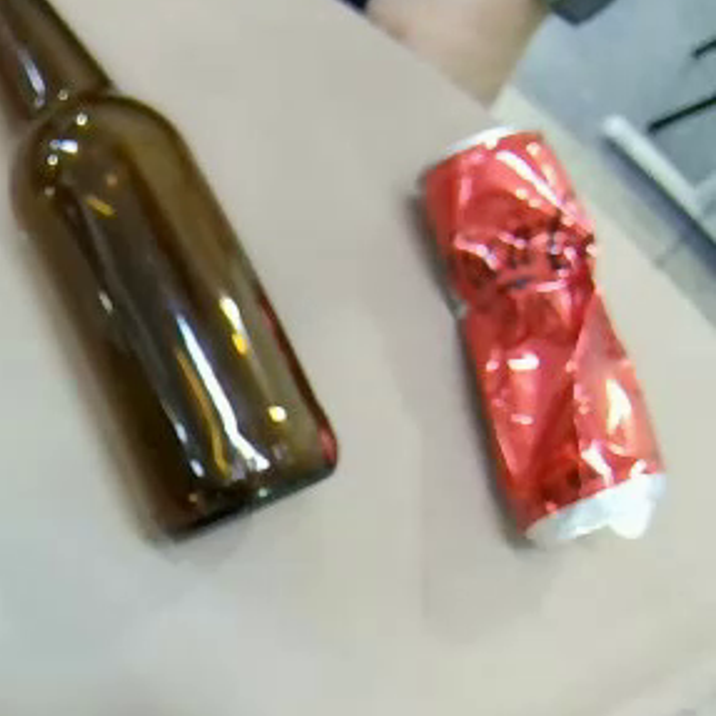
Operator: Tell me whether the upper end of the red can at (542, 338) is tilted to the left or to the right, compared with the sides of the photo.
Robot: Left
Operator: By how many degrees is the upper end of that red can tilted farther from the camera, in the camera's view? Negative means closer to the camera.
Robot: 13
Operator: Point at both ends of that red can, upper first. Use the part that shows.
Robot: (475, 135) and (587, 546)
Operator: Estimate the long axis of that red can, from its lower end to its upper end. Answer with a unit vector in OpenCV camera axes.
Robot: x=-0.22, y=-0.95, z=0.24
